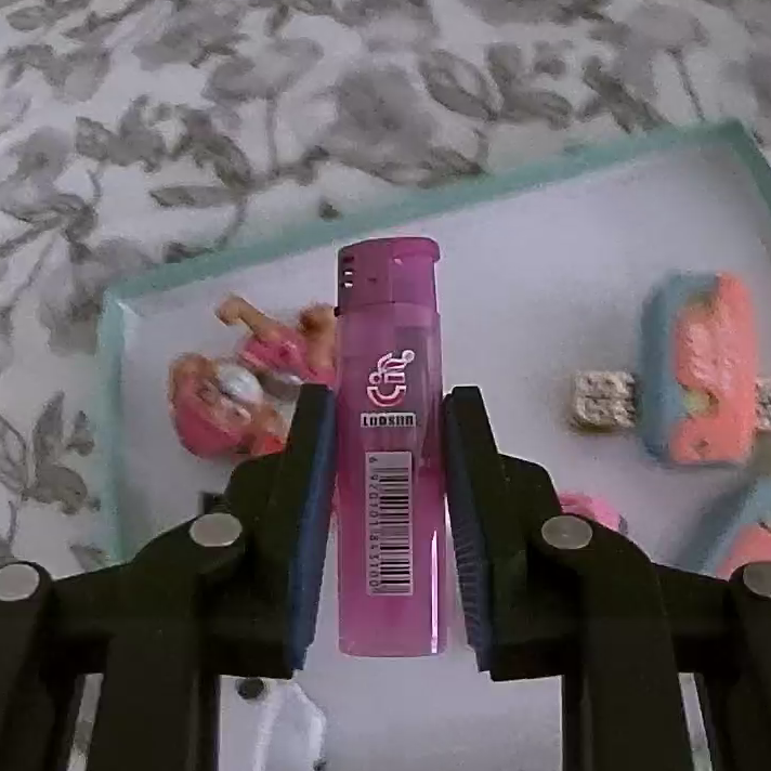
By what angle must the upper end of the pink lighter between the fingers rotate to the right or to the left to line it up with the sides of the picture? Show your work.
Ends: upper (389, 237); lower (390, 656)
Result: 0 deg

